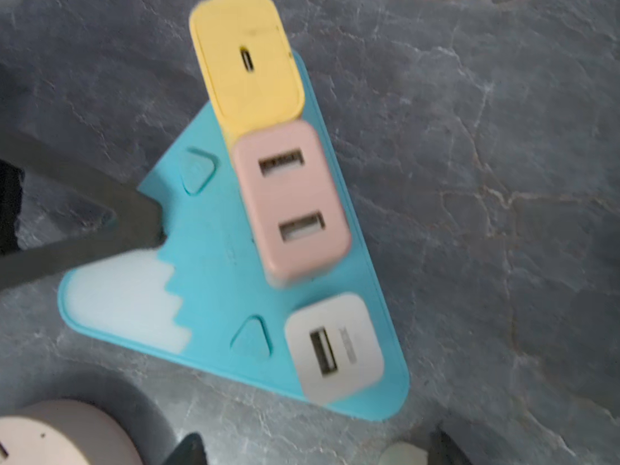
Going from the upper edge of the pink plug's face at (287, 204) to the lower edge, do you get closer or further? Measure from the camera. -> Closer.
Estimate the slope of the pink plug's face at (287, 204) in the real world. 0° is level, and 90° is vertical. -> 14°.
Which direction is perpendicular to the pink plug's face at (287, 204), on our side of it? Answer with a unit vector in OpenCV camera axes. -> (0.06, -0.32, -0.94)
